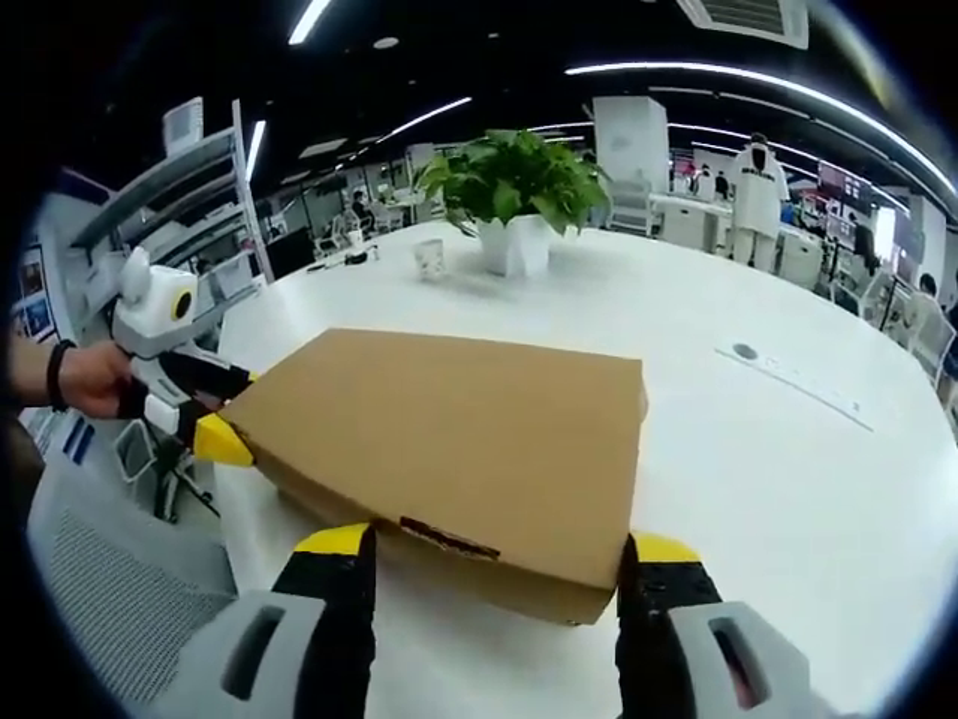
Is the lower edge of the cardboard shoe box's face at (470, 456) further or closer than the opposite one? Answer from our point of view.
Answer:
closer
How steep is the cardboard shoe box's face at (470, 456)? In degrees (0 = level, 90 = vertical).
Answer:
1°
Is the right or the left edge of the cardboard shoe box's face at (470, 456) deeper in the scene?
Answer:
the left edge
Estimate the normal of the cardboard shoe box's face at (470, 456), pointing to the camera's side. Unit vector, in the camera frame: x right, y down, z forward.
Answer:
(-0.14, -0.84, -0.53)
